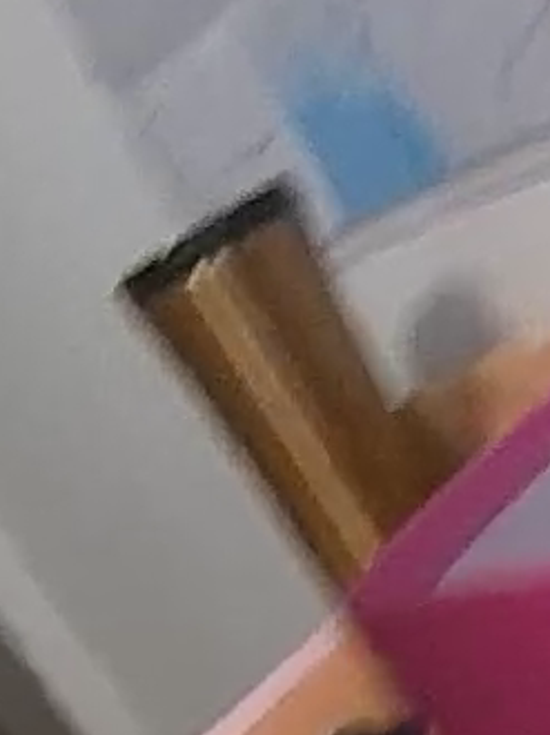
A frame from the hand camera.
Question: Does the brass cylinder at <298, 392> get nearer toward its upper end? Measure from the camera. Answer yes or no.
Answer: yes

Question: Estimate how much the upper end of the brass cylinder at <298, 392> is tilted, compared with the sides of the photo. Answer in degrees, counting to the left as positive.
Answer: 32

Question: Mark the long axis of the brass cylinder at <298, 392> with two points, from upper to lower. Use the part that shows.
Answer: <196, 229> and <403, 556>

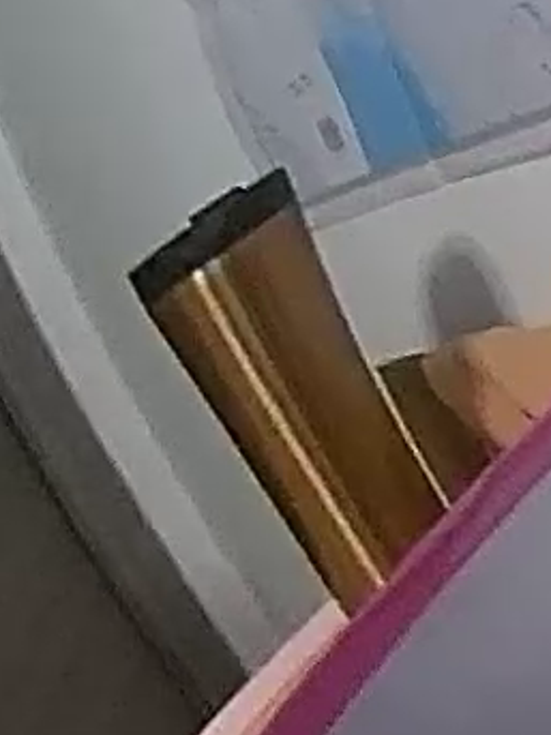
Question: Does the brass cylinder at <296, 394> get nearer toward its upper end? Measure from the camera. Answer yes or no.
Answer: yes

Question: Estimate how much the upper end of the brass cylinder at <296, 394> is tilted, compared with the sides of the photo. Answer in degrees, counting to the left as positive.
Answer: 28

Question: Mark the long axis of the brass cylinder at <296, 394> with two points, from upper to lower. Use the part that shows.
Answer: <205, 207> and <399, 575>

